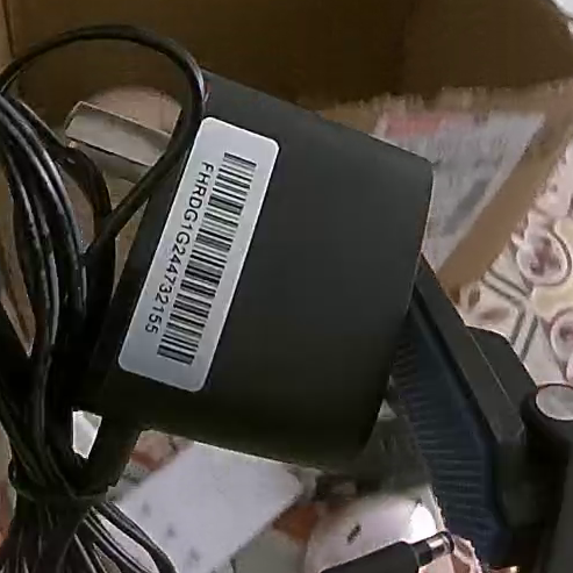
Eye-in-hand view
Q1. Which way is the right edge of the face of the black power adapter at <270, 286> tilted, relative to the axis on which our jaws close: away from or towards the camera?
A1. Away

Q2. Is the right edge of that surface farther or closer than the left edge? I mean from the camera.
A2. Farther

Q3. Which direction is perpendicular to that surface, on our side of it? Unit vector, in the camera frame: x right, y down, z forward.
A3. (0.32, -0.10, -0.94)

